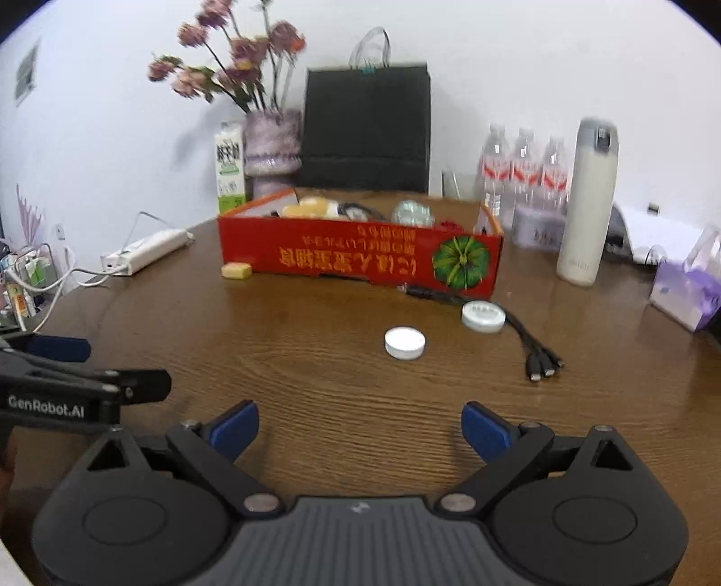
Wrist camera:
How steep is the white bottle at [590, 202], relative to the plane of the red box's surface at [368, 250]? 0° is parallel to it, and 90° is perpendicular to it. 2°
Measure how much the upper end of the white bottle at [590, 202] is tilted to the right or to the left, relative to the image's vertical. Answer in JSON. {"direction": "right", "degrees": 10}
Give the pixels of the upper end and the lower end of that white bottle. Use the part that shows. [601, 120] and [571, 283]
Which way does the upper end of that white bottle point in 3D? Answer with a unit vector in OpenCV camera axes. (0.03, -0.90, -0.43)
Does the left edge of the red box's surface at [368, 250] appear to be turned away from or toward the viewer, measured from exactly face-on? away
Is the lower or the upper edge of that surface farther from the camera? the lower edge
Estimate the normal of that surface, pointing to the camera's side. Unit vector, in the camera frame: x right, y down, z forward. (-0.25, 0.45, -0.86)
